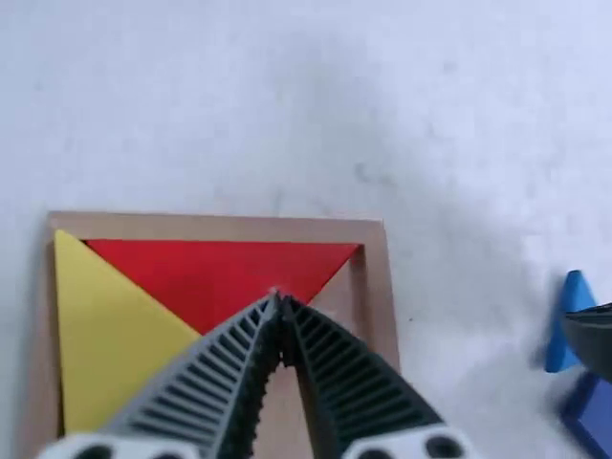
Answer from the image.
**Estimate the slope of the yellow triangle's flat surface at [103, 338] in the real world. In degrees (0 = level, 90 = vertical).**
2 degrees

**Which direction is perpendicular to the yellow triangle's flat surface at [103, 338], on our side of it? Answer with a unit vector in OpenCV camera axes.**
x=0.21, y=-0.27, z=-0.94

